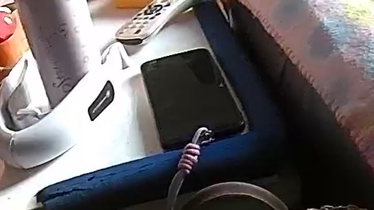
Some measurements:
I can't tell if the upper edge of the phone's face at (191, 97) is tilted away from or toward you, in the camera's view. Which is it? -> Away from me.
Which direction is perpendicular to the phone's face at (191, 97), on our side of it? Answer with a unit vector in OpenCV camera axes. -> x=-0.13, y=-0.83, z=-0.55
